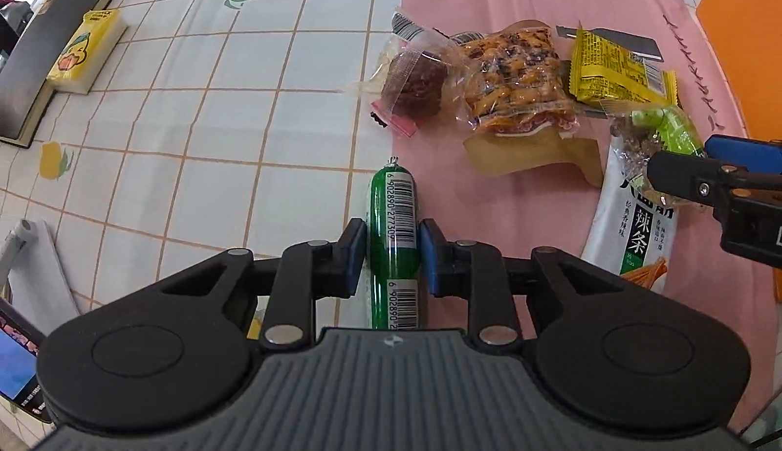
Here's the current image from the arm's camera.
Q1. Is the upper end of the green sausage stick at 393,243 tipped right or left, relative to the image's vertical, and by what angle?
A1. Left by 2 deg.

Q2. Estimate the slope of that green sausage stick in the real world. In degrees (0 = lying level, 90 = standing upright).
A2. 1 deg.

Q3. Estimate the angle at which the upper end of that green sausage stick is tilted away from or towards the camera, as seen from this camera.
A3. Away by 11 deg.

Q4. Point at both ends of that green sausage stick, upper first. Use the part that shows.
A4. 390,156 and 395,330

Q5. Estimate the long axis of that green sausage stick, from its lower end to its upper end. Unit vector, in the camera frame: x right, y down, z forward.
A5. x=-0.03, y=-0.97, z=0.23

